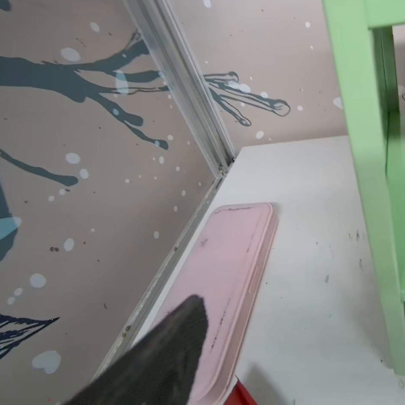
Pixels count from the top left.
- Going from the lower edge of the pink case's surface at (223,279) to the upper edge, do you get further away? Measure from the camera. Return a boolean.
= true
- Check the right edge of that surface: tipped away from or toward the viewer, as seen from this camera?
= toward
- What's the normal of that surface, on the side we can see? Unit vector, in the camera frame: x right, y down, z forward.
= (-0.41, -0.71, -0.58)
